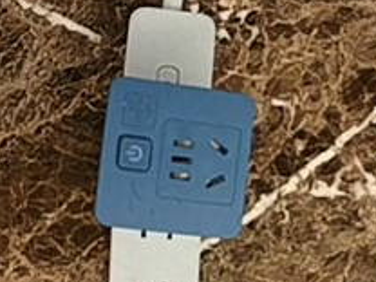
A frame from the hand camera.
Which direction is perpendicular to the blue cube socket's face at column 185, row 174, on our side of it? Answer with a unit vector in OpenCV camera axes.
(0.15, -0.03, -0.99)
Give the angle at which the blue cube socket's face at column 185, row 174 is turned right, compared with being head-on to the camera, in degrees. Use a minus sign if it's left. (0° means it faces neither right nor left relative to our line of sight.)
8
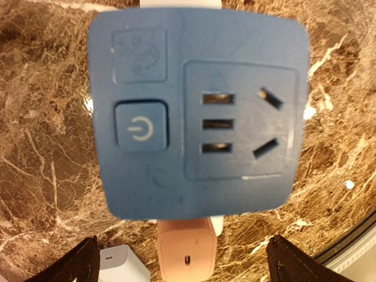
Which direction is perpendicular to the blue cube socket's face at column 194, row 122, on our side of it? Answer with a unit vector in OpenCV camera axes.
(0.10, 0.31, -0.95)
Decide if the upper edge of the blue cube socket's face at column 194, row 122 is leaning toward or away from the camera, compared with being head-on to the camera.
Toward.
